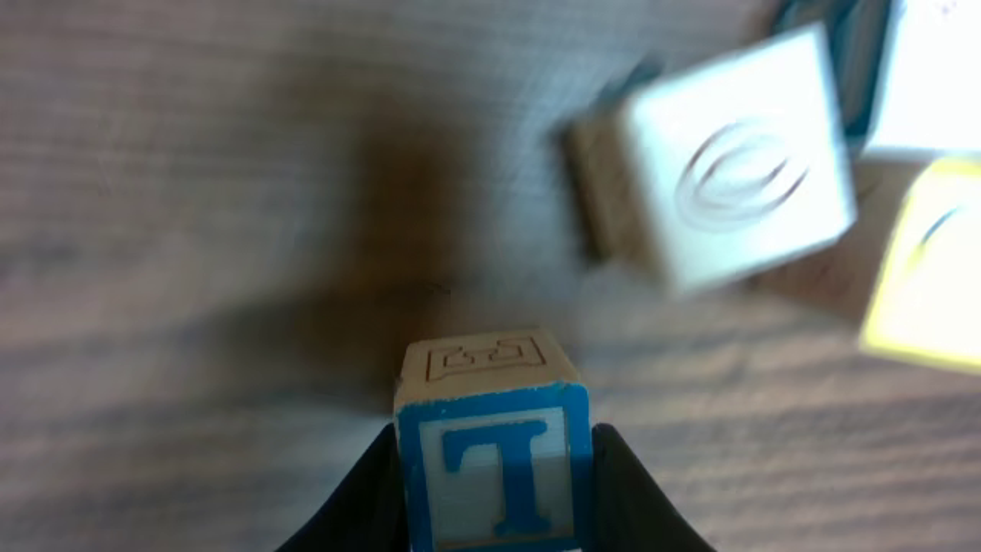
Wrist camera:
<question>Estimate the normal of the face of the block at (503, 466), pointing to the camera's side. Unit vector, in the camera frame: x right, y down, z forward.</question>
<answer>[0.09, 0.11, -0.99]</answer>
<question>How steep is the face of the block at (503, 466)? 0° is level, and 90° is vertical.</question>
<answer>4 degrees.</answer>
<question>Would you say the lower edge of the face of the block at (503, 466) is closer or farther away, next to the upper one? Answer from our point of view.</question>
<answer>Farther away.</answer>
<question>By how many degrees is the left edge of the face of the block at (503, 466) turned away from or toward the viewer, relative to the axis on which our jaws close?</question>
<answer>Toward by 5 degrees.</answer>
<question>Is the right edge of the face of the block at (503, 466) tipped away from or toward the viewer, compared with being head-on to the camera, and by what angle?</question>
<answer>Away by 7 degrees.</answer>
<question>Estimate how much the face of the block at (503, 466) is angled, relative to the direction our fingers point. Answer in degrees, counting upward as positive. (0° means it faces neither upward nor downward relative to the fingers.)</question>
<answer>20</answer>
